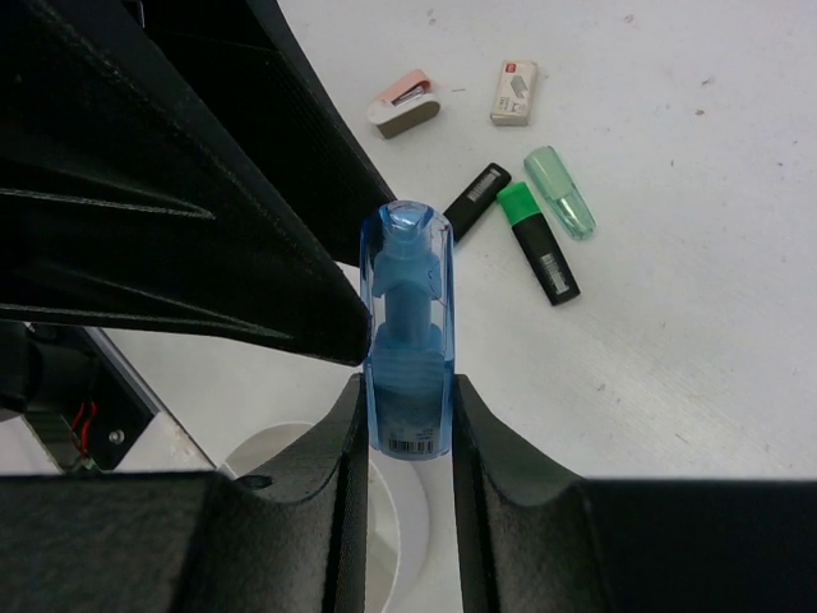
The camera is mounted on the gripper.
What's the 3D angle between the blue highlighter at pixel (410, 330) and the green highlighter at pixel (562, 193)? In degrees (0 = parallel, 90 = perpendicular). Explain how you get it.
Ends: lower (409, 460); upper (412, 202)
Axis, upper to lower (right, down, forward): x=-0.01, y=0.85, z=0.53
Other ends: upper (534, 150); lower (589, 236)
Other axis, lower to upper: x=-0.44, y=-0.86, z=0.25
Result: 54°.

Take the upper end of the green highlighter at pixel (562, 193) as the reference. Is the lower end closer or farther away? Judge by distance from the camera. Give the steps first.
Ends: lower (589, 236); upper (534, 150)
Axis, upper to lower (right, down, forward): x=0.44, y=0.86, z=-0.25
Result: Closer.

